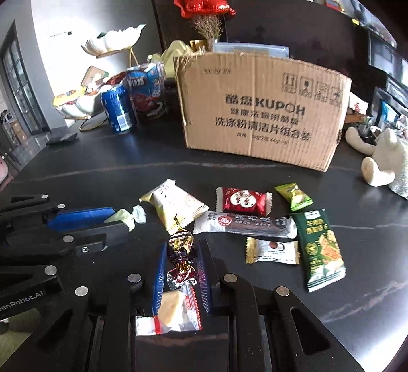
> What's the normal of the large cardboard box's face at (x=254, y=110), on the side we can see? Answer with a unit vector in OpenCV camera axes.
(-0.29, 0.69, -0.66)
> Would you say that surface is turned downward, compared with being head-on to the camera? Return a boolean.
true
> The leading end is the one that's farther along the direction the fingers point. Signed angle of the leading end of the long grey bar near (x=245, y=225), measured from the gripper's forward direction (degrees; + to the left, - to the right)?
73
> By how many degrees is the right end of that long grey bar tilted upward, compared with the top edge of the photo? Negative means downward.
-6
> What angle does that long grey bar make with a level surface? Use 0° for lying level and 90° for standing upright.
0 deg
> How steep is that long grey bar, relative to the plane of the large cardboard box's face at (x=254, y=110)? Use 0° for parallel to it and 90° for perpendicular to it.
7 deg
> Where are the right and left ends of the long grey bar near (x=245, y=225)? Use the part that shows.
(x=296, y=230) and (x=194, y=219)
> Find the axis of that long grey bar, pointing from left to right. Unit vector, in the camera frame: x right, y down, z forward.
(0.98, 0.09, -0.16)
